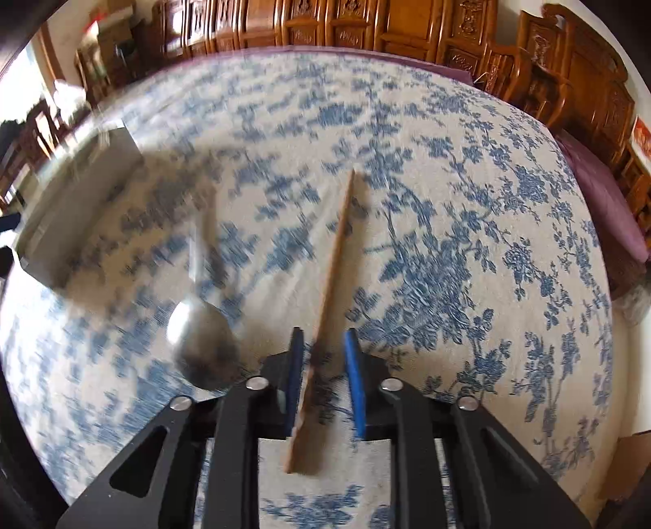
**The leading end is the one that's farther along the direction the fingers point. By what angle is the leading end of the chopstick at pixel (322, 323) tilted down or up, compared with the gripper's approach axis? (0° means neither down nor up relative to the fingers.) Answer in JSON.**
{"direction": "up", "degrees": 50}

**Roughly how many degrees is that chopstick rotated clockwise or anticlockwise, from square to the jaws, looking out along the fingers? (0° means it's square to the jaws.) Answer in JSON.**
{"direction": "clockwise", "degrees": 14}

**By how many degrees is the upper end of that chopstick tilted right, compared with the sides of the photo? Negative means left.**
12

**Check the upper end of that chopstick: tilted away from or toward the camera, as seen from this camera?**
Away

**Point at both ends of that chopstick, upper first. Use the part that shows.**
(353, 170) and (289, 473)

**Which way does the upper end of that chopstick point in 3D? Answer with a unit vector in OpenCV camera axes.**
(0.19, -0.87, 0.45)

